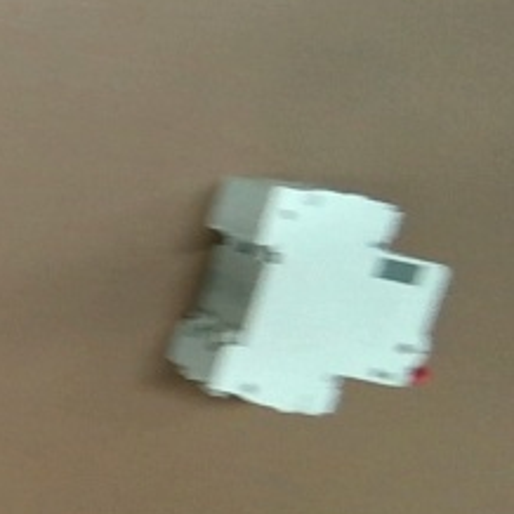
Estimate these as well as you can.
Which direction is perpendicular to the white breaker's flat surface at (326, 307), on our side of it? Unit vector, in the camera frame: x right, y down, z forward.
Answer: x=0.47, y=0.19, z=-0.86
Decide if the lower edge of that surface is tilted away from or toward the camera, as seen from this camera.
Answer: away
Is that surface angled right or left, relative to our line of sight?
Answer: right
